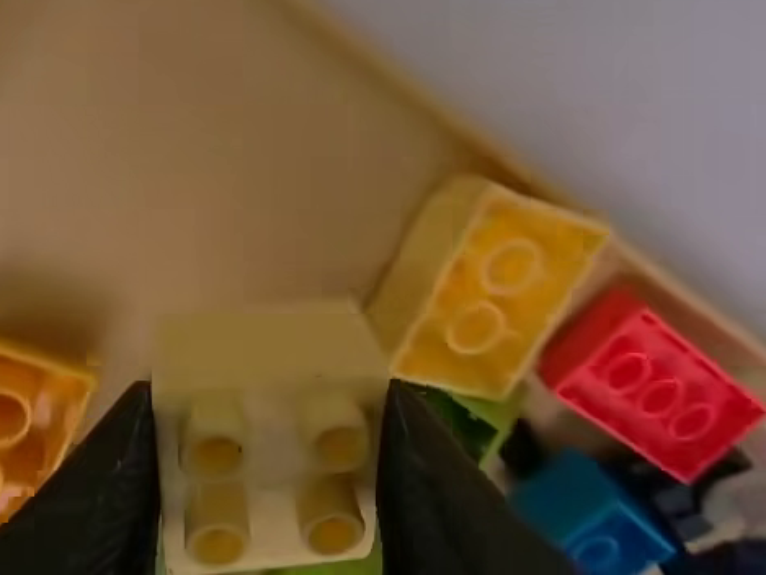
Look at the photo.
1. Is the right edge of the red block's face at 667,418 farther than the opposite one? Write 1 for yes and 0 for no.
1
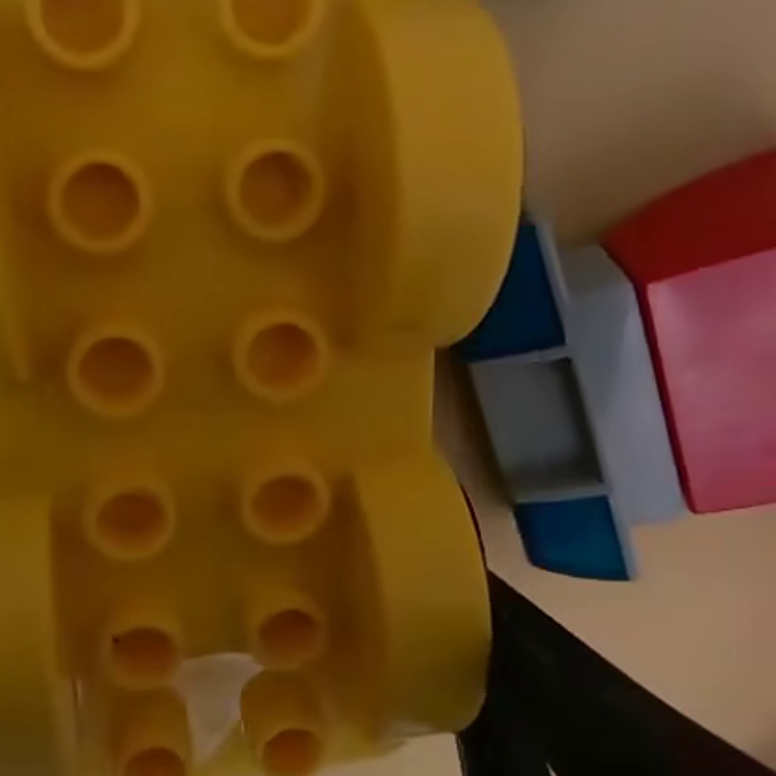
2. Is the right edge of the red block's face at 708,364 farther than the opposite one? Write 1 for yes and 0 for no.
1
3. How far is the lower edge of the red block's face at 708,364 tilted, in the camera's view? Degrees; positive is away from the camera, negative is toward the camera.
24
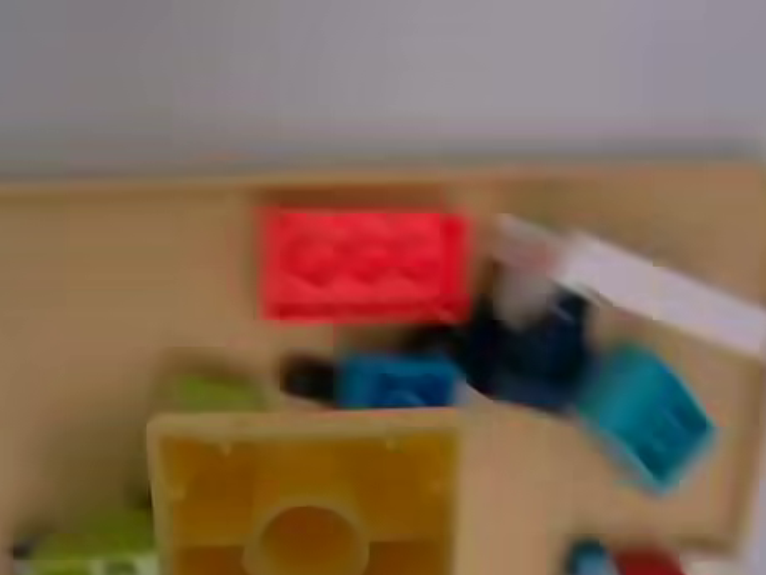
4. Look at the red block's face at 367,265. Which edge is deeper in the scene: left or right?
Right.
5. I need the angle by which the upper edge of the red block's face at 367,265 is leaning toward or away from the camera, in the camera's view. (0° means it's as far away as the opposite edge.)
5° toward.
